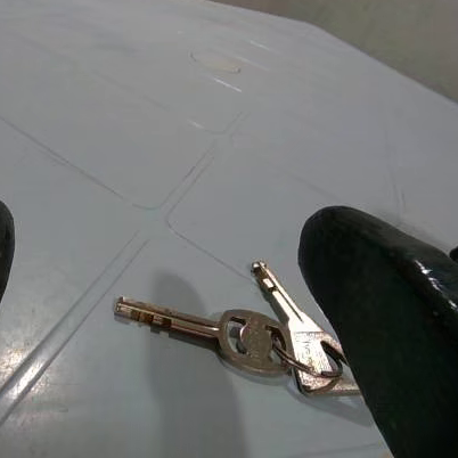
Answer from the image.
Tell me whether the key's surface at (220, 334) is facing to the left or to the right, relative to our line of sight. Right
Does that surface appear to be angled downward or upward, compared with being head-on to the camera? Up
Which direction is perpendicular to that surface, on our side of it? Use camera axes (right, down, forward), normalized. [0.34, -0.67, -0.66]
